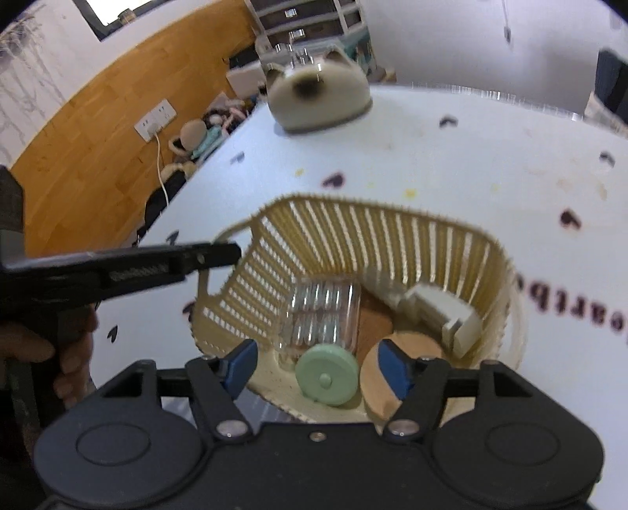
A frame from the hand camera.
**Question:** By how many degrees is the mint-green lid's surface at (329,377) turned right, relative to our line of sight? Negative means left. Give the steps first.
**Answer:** Normal (right, down, forward): [-0.36, -0.15, -0.92]
Result: -19

